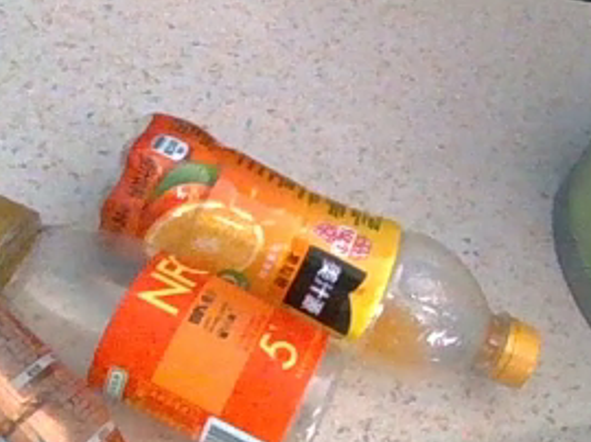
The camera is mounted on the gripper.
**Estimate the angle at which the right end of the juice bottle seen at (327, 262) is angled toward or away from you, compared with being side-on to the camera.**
11 deg away from me.

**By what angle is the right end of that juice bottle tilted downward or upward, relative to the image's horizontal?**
26 deg downward.

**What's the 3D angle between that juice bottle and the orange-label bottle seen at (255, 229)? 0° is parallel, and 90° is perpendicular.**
1 deg.

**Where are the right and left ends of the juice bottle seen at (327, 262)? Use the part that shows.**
(536, 364) and (123, 162)

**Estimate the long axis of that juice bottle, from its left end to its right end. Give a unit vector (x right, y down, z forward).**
x=0.89, y=0.44, z=0.12

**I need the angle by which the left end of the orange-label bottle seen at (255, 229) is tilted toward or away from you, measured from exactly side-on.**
4 deg toward me.

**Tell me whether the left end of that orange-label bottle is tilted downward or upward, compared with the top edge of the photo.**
Upward.

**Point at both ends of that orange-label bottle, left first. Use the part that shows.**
(122, 163) and (387, 294)

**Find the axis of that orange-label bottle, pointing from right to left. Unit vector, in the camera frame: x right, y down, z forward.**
x=-0.89, y=-0.44, z=-0.11

